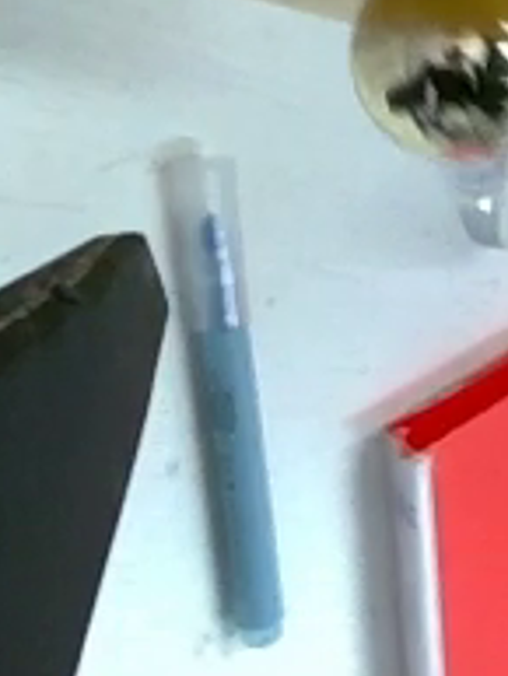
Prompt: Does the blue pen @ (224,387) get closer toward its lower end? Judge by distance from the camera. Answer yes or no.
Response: no

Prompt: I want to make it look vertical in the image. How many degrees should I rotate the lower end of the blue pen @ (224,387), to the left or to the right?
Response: turn it left by 8 degrees

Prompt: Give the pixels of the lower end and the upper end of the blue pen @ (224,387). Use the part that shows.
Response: (259,647) and (190,140)

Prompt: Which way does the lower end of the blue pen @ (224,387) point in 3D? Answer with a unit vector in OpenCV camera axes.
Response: (0.14, 0.95, 0.29)

